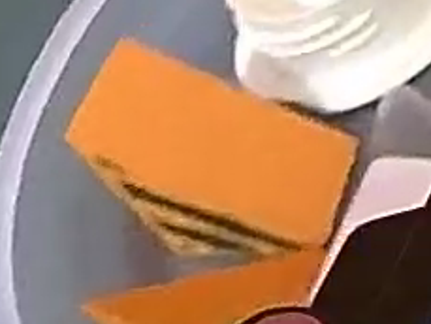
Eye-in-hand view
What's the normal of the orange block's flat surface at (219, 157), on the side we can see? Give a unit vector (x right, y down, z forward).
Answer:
[0.08, -0.44, -0.89]
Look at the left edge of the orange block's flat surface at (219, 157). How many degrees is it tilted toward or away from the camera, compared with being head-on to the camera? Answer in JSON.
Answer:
{"direction": "toward", "degrees": 5}
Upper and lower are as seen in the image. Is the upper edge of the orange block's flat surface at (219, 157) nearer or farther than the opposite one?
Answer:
Farther.
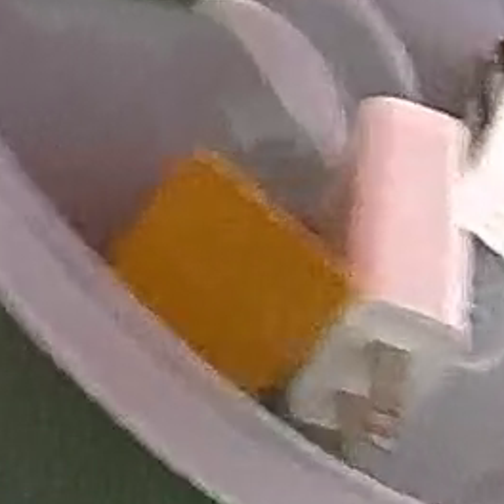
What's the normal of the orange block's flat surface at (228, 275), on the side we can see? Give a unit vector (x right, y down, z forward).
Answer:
[-0.31, 0.48, -0.82]
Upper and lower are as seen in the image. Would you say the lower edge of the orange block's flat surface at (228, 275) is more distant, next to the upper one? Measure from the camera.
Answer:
Yes.
